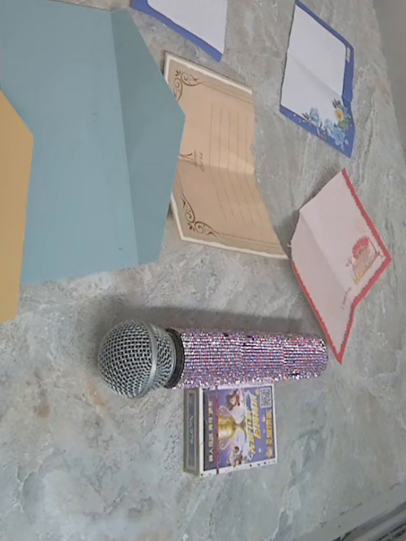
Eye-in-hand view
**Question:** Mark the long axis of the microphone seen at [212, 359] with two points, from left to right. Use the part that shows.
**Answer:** [98, 359] and [328, 360]

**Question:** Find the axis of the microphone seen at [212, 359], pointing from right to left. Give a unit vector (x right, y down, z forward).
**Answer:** [-0.75, -0.09, -0.65]

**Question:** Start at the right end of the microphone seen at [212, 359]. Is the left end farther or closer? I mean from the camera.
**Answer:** closer

